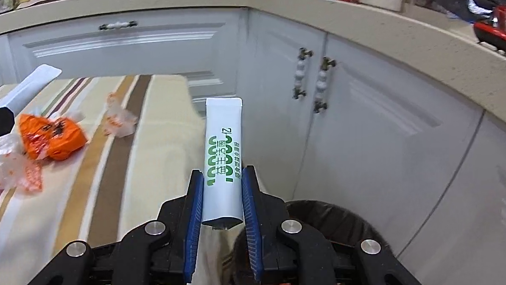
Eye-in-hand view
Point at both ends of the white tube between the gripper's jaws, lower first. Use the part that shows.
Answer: (223, 229) and (224, 97)
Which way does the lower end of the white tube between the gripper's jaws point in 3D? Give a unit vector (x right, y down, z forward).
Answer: x=0.07, y=0.75, z=-0.66
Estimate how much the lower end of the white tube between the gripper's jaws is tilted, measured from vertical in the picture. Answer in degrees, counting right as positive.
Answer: 0
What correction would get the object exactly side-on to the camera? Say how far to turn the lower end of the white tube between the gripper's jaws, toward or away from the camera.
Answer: turn it away from the camera by 40°
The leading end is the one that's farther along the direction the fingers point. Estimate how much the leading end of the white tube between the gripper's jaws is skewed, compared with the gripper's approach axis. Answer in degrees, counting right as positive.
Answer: 1
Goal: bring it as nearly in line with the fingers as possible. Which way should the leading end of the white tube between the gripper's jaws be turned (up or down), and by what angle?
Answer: turn it down by 27°
